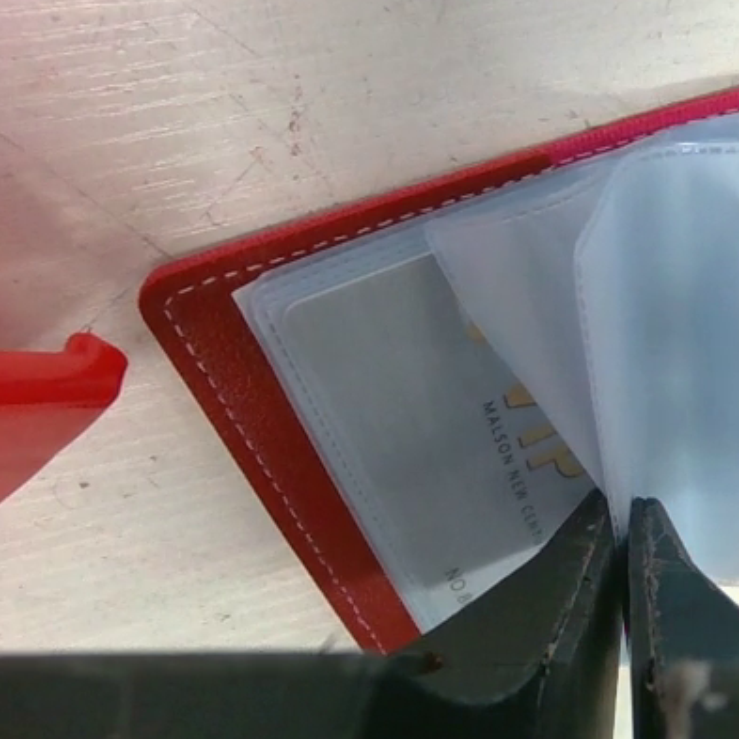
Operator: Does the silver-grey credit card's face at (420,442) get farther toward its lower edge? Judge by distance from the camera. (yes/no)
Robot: yes
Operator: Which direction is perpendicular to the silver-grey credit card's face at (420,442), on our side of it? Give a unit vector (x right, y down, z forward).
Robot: (-0.02, 0.48, -0.88)
